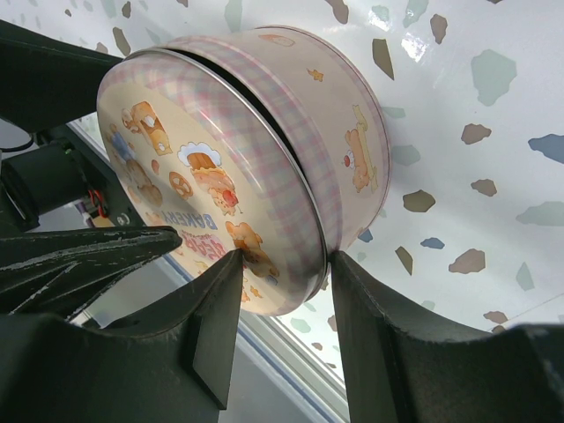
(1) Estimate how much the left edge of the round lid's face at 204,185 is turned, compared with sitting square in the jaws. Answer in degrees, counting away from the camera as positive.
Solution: 38
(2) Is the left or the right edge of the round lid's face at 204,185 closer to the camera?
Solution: Right
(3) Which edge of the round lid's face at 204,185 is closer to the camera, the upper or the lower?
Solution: Upper
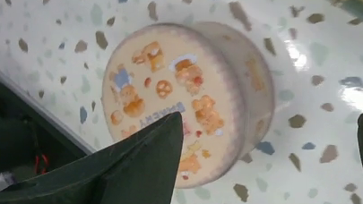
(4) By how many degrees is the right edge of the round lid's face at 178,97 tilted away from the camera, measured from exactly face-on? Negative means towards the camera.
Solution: -37
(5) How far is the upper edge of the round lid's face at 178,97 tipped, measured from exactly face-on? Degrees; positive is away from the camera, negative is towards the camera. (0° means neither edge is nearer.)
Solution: -15
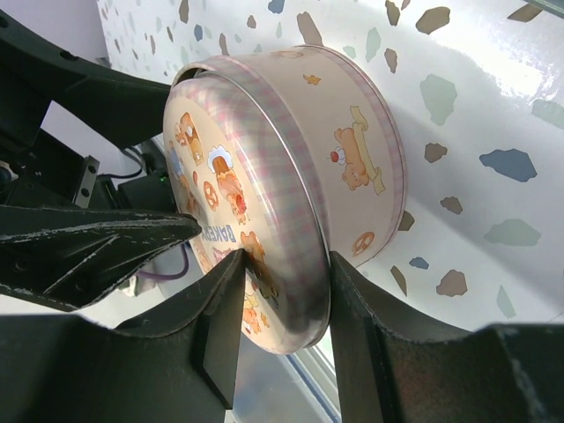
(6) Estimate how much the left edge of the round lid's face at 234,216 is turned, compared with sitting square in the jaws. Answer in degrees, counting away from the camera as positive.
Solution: 53
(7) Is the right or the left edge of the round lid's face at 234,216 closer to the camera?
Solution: Right
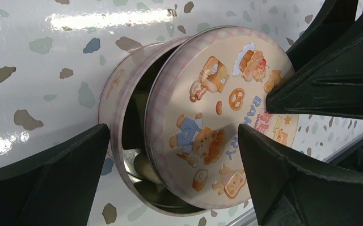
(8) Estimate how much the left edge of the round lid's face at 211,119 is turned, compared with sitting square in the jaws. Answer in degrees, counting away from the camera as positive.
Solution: -28
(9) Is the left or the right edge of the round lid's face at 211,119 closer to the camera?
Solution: Left
